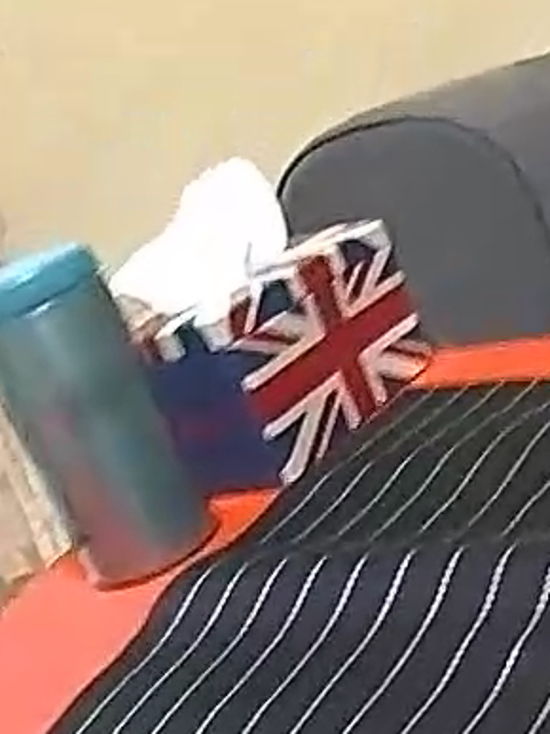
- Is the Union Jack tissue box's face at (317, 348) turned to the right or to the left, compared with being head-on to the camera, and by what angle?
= 55° to the right
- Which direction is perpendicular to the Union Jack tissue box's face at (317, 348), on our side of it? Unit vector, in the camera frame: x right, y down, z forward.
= (0.78, -0.14, -0.60)
